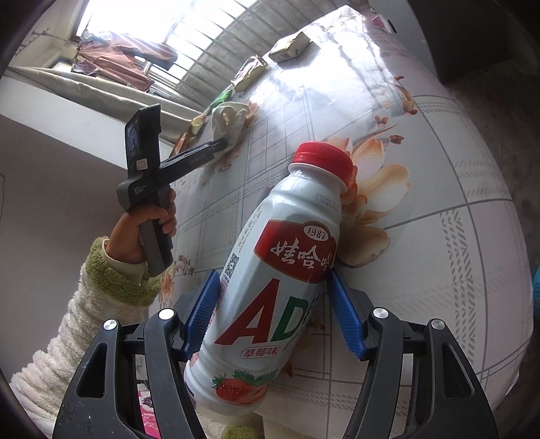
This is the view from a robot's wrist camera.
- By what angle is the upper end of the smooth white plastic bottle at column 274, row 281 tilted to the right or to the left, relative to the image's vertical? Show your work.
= Ends: upper column 327, row 143; lower column 216, row 413
Result: Right by 22 deg
